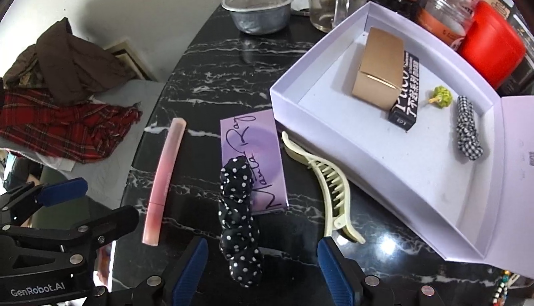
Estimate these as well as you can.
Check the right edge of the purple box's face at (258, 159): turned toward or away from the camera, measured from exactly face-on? toward the camera
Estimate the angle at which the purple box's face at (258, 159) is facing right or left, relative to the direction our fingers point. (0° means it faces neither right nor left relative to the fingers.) left by 11 degrees
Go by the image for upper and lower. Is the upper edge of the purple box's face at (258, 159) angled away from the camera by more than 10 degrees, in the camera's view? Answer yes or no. yes
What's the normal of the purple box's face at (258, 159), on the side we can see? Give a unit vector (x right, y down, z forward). x=-0.14, y=-0.36, z=-0.92
